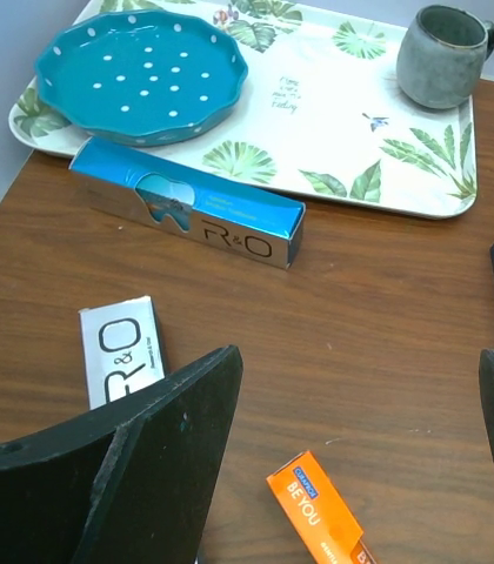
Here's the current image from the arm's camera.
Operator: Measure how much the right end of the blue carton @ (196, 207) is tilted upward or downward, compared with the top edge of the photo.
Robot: 18 deg down
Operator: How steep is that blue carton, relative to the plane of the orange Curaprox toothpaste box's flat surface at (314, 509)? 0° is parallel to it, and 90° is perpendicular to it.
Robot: 1 deg
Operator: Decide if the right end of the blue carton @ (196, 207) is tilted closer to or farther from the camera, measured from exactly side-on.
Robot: Closer
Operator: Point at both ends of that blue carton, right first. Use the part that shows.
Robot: (300, 241) and (70, 166)
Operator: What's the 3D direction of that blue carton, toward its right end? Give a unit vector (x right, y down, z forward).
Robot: [0.91, 0.31, -0.27]
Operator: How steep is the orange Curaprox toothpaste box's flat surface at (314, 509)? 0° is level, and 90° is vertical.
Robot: 2 deg
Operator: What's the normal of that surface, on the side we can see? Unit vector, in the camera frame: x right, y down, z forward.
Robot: [-0.06, -0.52, -0.85]
